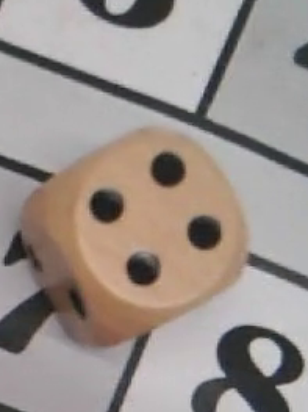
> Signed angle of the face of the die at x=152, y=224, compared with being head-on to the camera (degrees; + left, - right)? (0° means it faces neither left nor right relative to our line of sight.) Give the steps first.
Normal (right, down, forward): [0.29, -0.22, -0.93]
Result: -17
